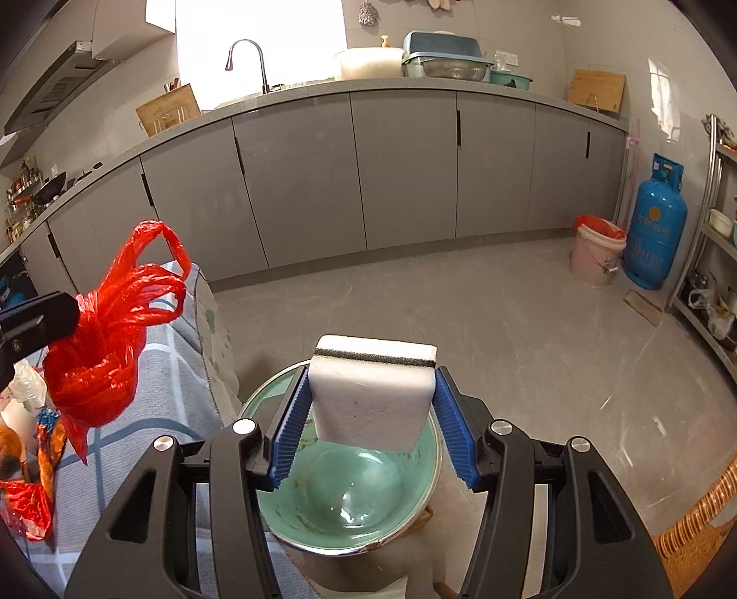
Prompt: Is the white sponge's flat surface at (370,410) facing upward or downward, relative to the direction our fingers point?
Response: Downward

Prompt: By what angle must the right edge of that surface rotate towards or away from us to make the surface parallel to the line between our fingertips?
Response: Turn it 7° away from us

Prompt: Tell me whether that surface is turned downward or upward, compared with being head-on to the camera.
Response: Downward

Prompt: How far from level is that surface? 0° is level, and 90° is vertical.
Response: 81°

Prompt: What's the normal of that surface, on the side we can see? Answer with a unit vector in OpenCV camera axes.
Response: (-0.13, 0.50, -0.86)

